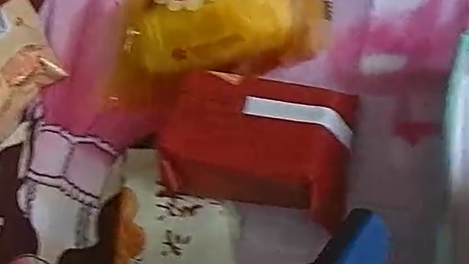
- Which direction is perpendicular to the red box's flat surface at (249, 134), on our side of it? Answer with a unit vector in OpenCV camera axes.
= (-0.09, -0.58, -0.81)
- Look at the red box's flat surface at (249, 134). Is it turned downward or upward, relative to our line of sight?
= upward
